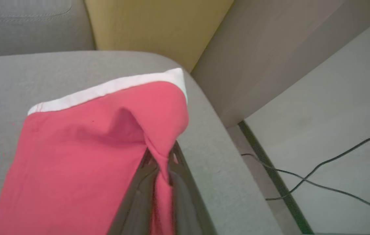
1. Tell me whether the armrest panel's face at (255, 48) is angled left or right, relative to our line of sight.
Left
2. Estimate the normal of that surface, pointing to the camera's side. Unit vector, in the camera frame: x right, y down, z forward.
[-0.77, 0.23, -0.60]
